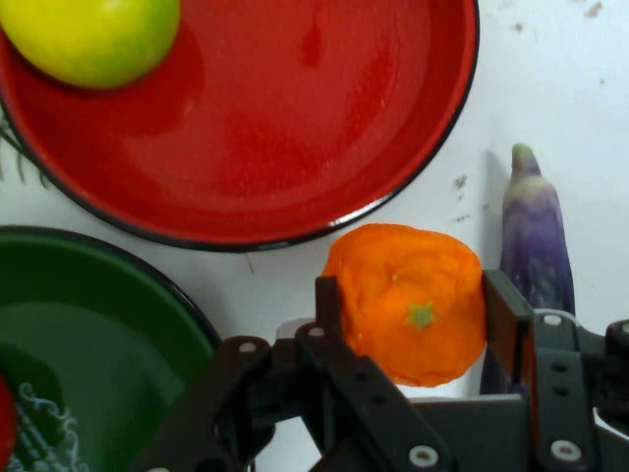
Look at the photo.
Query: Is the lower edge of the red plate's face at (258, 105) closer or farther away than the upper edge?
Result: Closer.
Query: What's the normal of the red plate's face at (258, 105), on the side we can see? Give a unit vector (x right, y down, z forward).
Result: (0.02, -0.21, -0.98)
